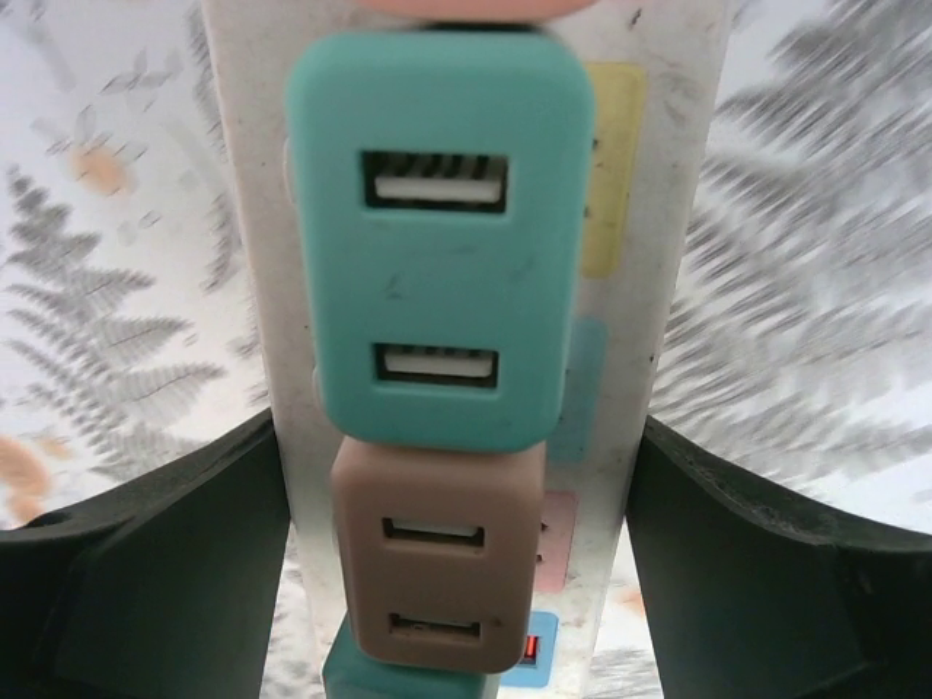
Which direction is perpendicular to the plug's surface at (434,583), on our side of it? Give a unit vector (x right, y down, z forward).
(-0.10, 0.42, -0.90)
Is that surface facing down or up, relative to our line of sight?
down
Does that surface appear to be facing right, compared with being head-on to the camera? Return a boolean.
false
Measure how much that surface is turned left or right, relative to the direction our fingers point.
left by 5°
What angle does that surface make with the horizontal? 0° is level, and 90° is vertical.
13°
